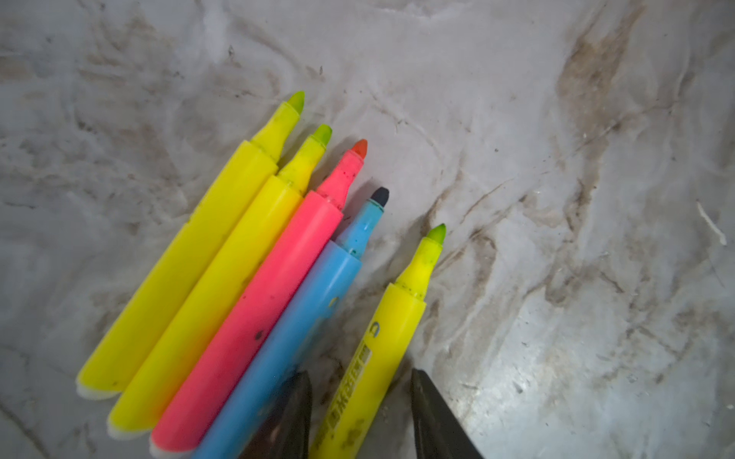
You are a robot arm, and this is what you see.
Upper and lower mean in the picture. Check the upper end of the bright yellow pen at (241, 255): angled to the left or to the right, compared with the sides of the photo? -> To the right.
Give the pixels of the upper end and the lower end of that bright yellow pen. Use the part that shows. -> (328, 126) and (119, 439)
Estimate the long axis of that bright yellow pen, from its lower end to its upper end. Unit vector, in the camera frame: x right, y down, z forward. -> (0.56, -0.82, 0.12)
